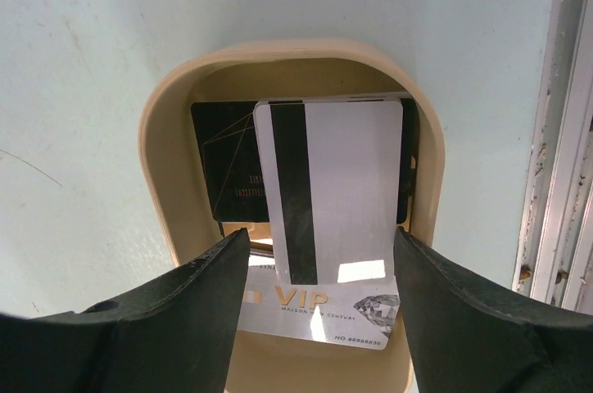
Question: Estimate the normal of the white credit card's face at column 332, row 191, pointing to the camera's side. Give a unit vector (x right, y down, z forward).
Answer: [-0.14, 0.49, -0.86]

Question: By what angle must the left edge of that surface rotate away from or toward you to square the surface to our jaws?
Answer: Turn it 4 degrees toward me

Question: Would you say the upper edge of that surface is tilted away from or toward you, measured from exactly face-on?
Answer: Toward me

